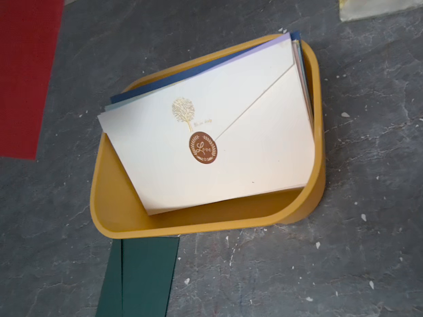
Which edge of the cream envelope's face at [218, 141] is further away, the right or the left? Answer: Left.
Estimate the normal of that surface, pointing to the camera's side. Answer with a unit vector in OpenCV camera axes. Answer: (-0.56, 0.21, -0.80)
